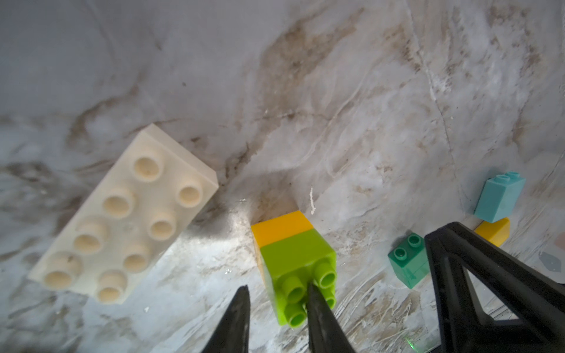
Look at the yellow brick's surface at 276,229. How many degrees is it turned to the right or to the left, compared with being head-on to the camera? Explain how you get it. Normal (right, down, forward): (-0.08, -0.89, -0.44)
Result: Left by 9°.
